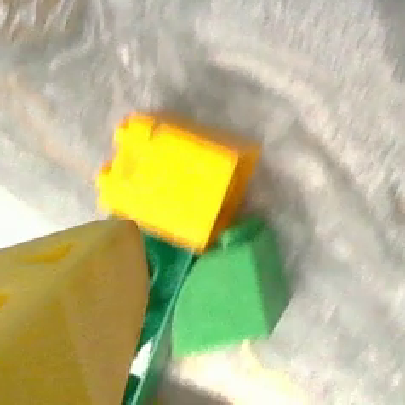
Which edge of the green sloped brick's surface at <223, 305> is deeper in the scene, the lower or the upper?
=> The lower edge
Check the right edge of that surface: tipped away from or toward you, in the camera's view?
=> Toward me
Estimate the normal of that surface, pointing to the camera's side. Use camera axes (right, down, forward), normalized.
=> x=-0.30, y=0.16, z=-0.94
